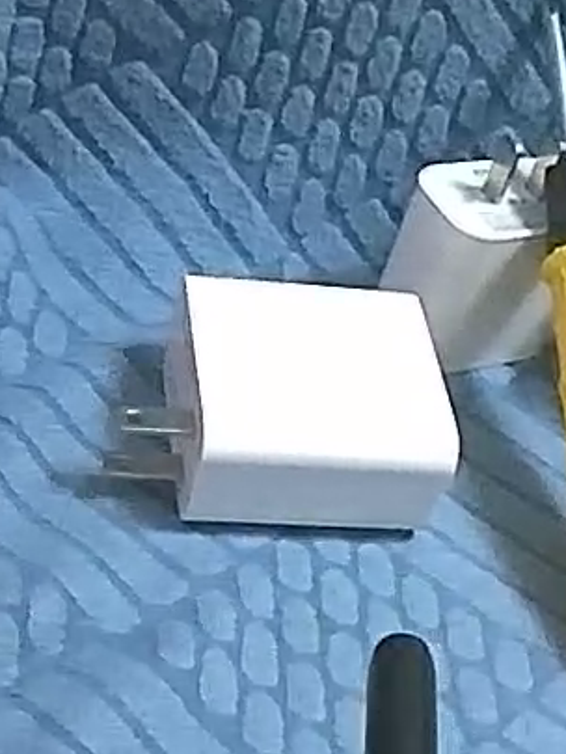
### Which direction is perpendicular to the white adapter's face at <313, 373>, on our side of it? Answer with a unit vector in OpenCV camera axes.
(0.23, -0.64, -0.73)

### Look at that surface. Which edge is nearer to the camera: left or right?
left

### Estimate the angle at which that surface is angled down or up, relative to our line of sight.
42° up

